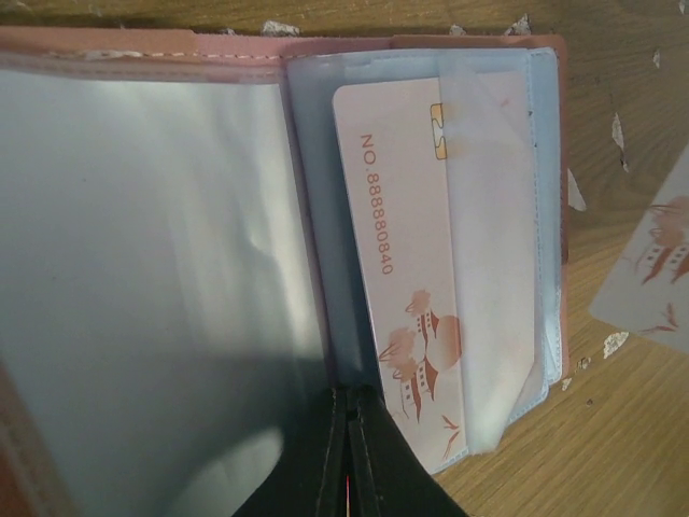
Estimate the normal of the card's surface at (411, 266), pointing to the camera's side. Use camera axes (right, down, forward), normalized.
(0.47, 0.12, -0.87)

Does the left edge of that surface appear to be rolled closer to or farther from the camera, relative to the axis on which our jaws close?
Closer.

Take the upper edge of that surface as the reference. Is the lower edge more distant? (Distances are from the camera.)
Yep.

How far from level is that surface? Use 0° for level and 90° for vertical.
3°.

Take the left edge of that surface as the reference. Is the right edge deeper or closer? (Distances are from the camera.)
Deeper.

